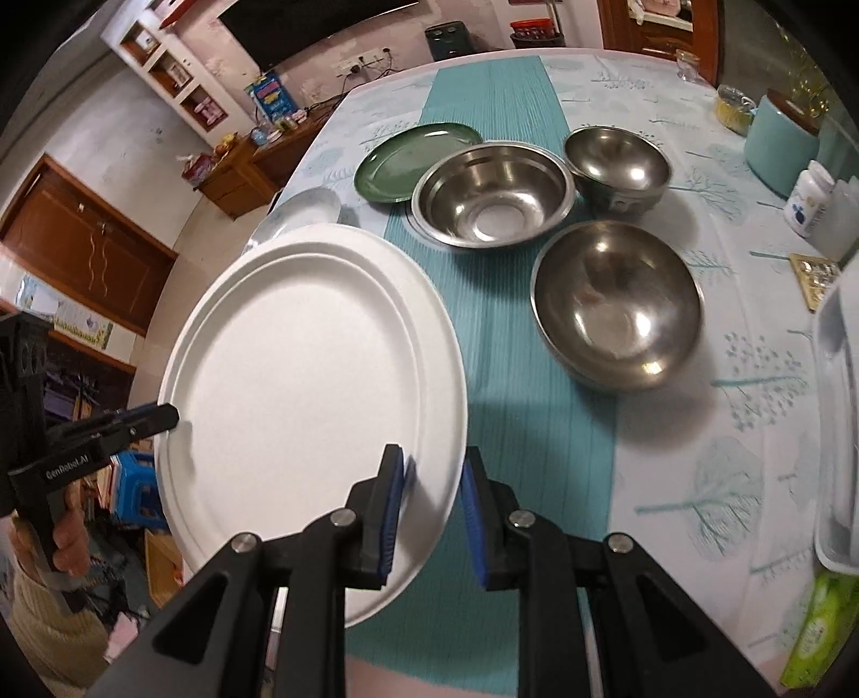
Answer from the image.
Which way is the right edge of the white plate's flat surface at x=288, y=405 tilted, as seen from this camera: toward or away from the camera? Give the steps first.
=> Normal (right, down, forward): (-0.29, -0.33, -0.90)
Result: toward the camera
